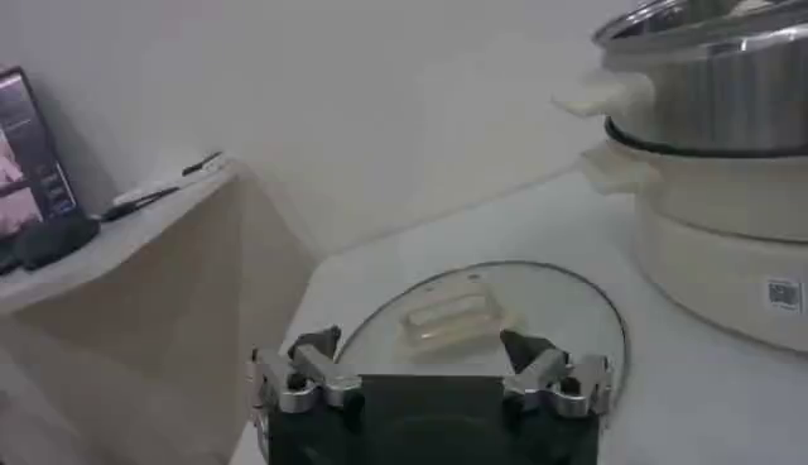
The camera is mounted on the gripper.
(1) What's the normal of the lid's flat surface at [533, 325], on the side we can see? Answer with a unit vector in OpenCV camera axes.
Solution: (-0.36, -0.84, -0.40)
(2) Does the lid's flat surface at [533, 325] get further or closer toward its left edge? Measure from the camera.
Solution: further
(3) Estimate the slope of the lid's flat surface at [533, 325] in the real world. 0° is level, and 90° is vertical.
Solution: 1°
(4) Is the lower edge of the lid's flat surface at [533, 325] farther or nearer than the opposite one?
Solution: nearer
